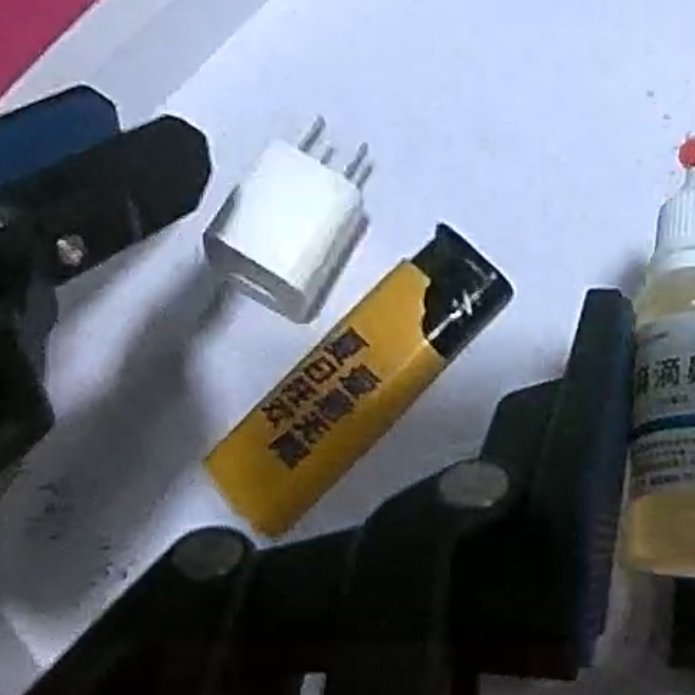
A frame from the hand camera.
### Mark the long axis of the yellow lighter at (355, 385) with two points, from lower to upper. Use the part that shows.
(234, 514) and (480, 255)

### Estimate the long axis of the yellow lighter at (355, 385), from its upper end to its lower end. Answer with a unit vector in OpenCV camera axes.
x=-0.70, y=0.72, z=0.01

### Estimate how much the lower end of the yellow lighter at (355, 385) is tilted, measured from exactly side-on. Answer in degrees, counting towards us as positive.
-2

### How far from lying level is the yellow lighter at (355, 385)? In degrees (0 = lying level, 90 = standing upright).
1°

